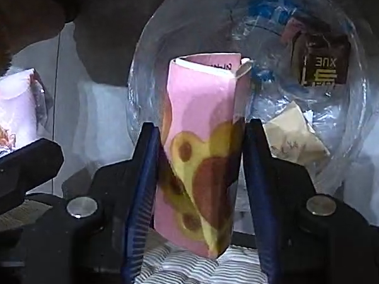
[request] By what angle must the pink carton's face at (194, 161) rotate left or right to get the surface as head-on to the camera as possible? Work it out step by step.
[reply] Normal (right, down, forward): (-0.58, 0.25, -0.78)
Result: turn it right by 36°
